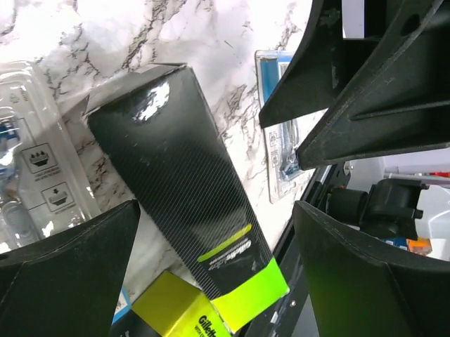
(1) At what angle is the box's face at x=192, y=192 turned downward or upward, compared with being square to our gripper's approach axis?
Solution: 32 degrees upward
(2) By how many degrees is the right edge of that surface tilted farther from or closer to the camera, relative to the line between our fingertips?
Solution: 23 degrees farther from the camera
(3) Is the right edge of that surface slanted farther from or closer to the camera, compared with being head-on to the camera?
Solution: Farther from the camera
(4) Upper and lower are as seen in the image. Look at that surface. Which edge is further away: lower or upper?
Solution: The lower edge
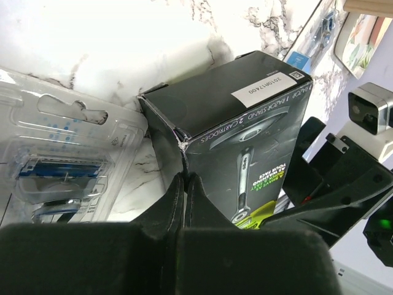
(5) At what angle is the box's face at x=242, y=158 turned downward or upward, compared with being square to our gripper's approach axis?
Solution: 7 degrees upward
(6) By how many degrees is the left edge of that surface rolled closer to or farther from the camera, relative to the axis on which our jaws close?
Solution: 31 degrees closer to the camera
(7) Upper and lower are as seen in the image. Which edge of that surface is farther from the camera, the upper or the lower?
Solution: The lower edge
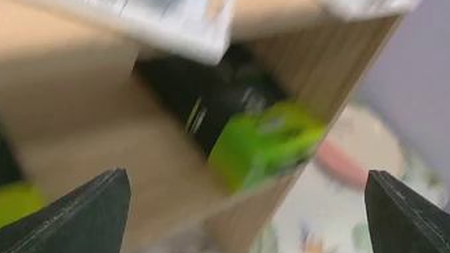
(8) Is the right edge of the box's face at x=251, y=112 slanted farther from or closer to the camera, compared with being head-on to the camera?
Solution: Farther from the camera
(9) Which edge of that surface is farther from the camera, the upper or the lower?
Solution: The upper edge
